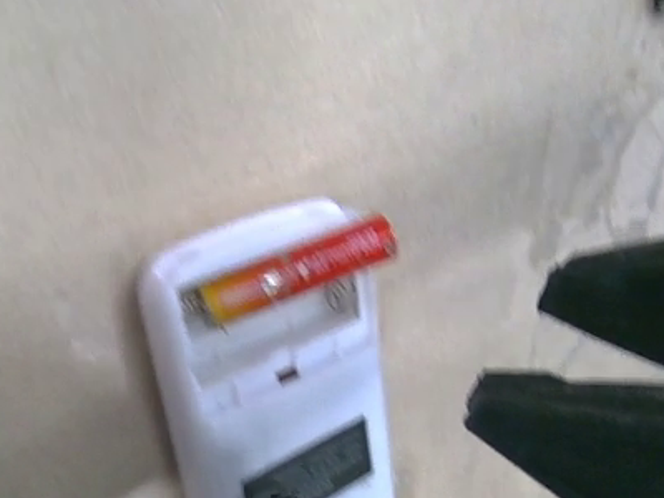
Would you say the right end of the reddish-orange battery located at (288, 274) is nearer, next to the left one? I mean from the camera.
No
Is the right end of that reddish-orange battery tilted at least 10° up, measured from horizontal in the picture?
Yes
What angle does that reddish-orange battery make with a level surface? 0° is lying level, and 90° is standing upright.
6°
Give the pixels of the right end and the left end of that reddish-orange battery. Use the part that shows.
(393, 233) and (188, 312)
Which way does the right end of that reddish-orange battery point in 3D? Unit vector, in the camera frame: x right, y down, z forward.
(0.81, -0.30, 0.50)
